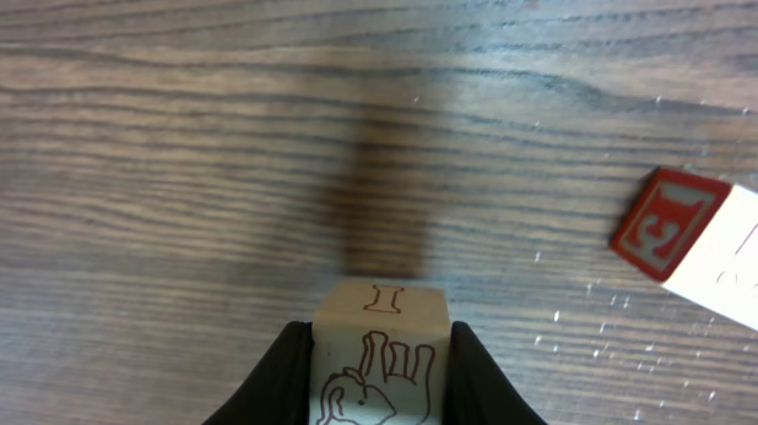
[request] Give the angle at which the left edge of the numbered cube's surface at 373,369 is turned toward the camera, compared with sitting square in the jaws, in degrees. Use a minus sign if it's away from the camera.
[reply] -7
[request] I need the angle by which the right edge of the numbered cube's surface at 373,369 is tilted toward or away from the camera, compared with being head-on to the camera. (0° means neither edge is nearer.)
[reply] 6° toward the camera
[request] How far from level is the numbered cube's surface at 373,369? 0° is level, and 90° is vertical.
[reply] 15°
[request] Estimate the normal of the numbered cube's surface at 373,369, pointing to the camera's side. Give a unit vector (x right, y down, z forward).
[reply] (-0.08, -0.03, -1.00)
